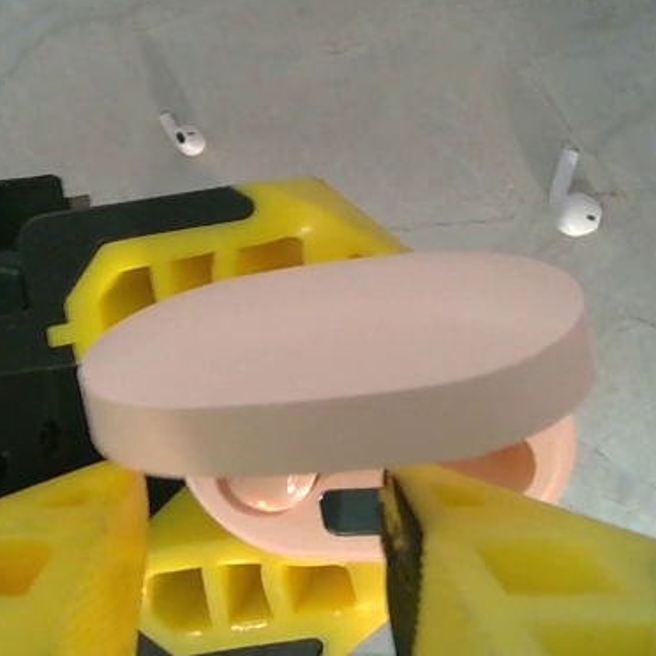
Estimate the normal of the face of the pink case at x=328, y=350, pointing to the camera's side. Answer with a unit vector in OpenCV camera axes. (-0.17, -0.86, -0.48)
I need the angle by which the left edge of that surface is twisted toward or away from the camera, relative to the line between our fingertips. Away from the camera by 12 degrees.
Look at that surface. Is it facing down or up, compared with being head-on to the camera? Up.
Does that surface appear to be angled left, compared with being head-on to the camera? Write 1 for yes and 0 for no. 1
